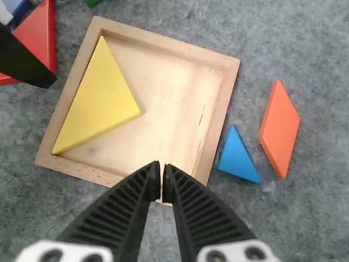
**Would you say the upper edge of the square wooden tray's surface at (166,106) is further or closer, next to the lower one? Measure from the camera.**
Further

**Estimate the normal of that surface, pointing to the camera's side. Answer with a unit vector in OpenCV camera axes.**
x=0.03, y=-0.17, z=-0.99

